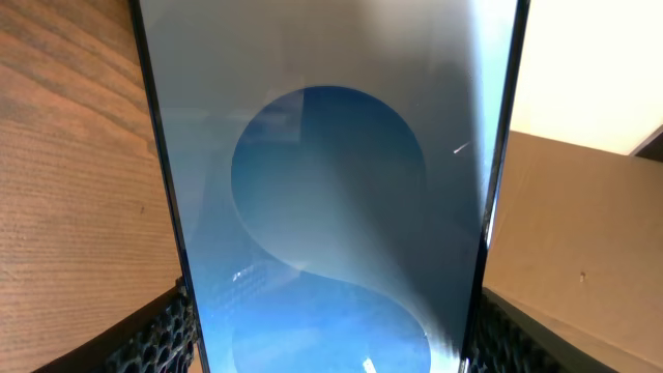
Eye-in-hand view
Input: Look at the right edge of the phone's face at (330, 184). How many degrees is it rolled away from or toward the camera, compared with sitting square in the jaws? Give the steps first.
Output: Normal (right, down, forward): [-0.04, 0.33, -0.94]
Line between the fingertips: [1.00, 0.01, -0.01]
Result: toward by 2 degrees
